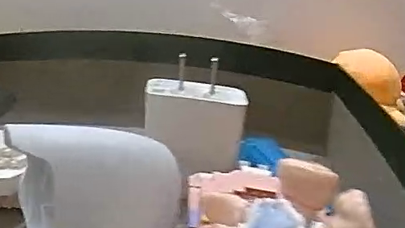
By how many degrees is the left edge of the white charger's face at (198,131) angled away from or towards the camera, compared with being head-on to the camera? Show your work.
Normal (right, down, forward): (0.01, 0.28, -0.96)
Result: 0 degrees.
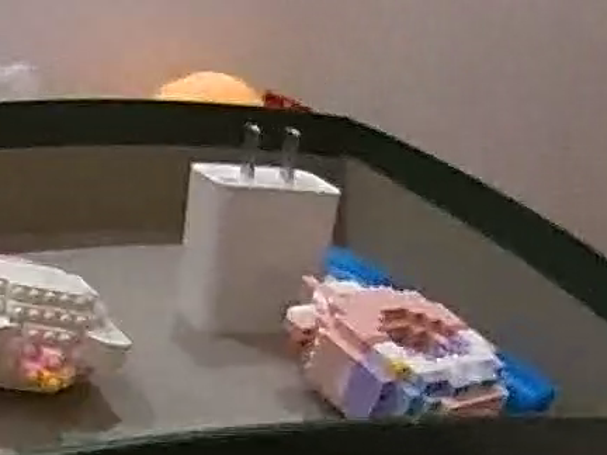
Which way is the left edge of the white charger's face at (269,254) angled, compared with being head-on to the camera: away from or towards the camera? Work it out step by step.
Normal (right, down, forward): (0.43, 0.31, -0.85)
Result: Towards.
